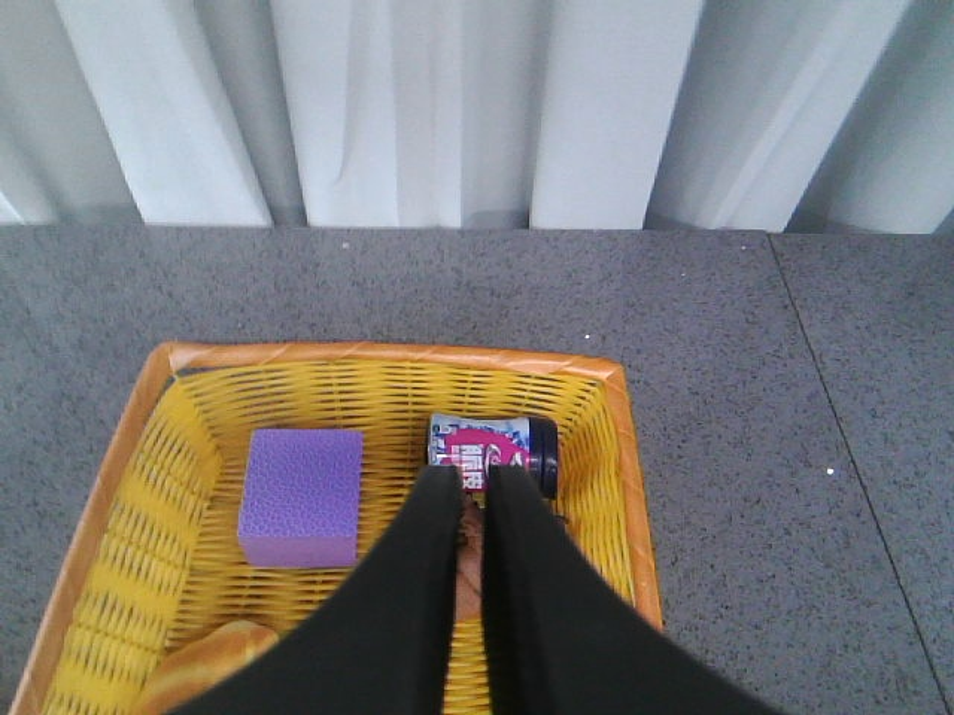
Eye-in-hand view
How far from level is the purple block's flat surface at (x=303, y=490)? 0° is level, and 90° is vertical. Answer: 6 degrees
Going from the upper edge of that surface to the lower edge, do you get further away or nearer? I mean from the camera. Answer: Nearer
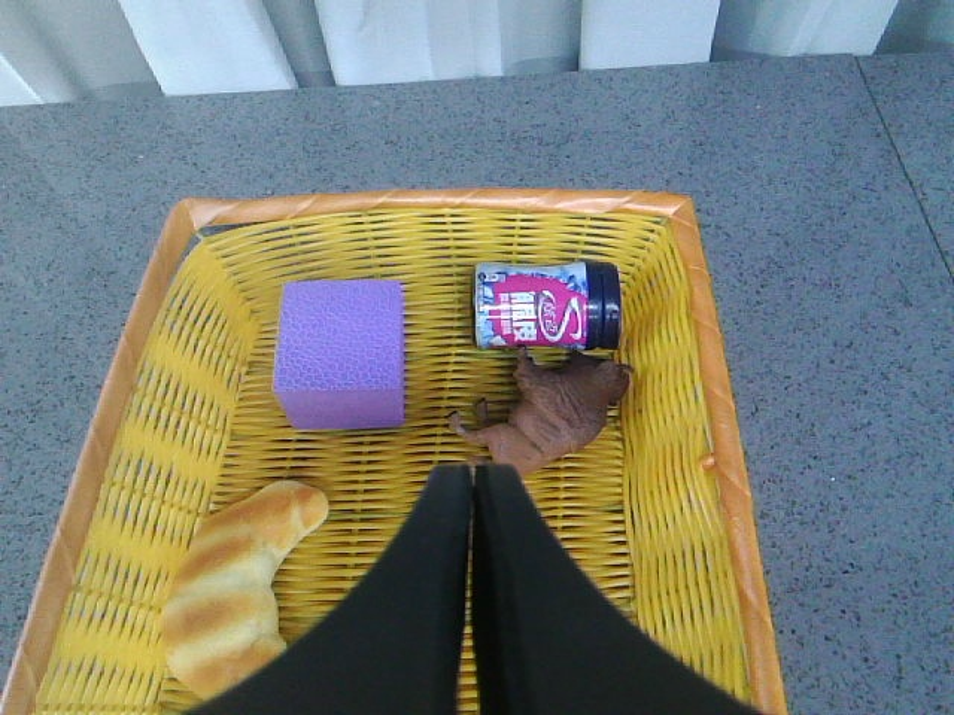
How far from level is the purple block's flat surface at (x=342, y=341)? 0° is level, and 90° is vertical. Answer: 6 degrees
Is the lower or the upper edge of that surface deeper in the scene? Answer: Upper
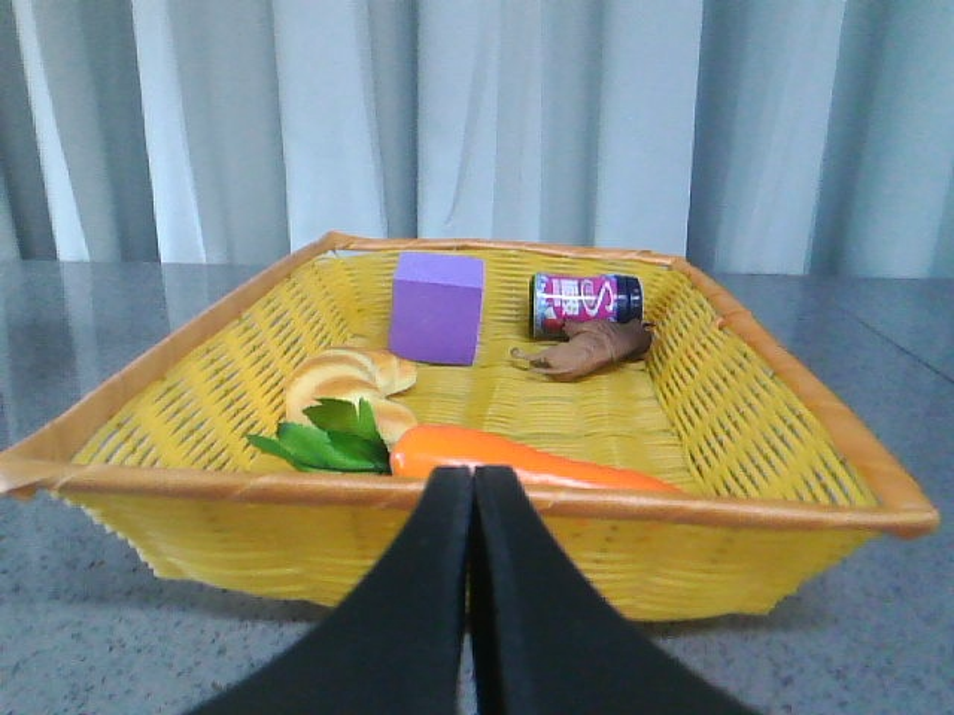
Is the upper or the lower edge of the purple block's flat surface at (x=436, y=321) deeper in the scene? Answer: Lower
